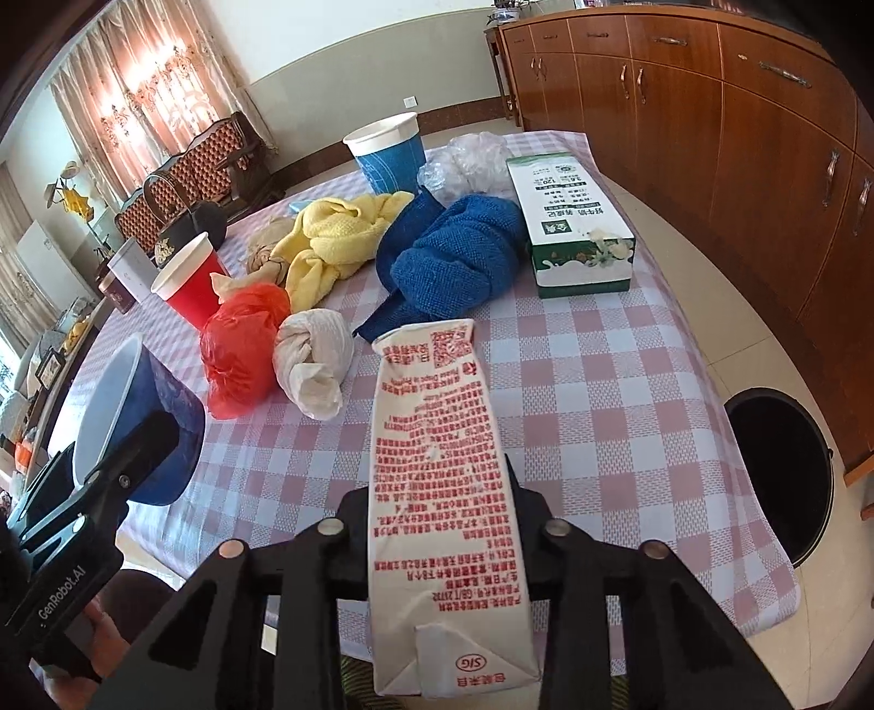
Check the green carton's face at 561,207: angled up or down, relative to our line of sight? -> up
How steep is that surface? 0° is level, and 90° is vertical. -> 2 deg
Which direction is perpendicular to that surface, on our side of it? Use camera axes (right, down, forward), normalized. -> (-0.29, -0.59, -0.76)
